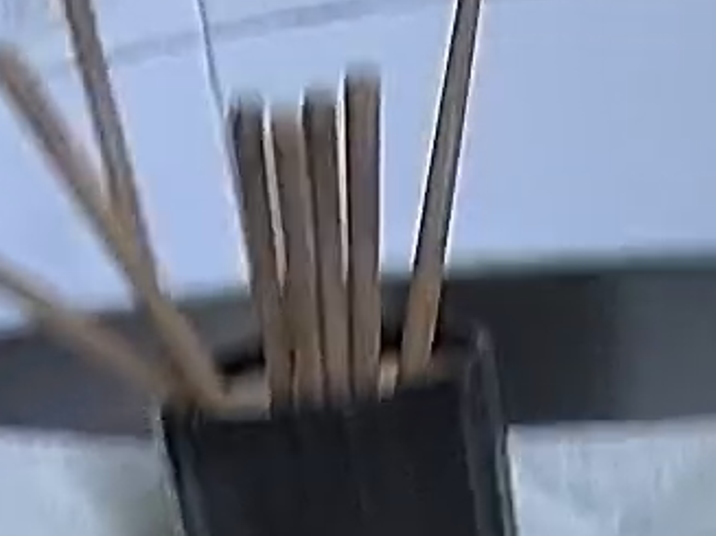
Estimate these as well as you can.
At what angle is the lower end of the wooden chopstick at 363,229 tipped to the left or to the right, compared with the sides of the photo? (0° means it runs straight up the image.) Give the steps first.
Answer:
Ends: lower 367,392; upper 360,66
Result: To the right by 1°.
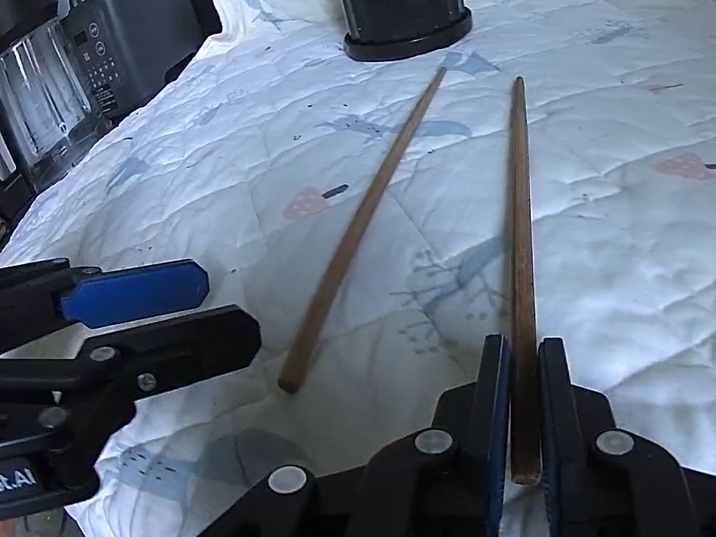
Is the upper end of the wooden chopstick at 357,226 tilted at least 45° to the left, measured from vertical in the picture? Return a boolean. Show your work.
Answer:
Ends: upper 444,67; lower 285,391
Result: False
